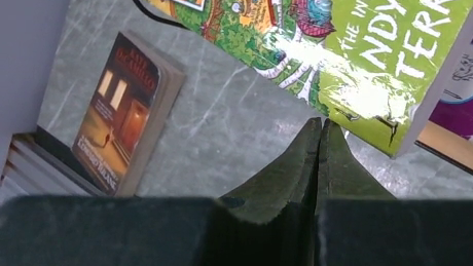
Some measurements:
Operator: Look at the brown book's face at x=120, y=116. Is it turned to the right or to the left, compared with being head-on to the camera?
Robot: Left.
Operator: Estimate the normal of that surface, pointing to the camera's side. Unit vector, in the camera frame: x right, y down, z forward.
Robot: x=-0.69, y=0.03, z=-0.72
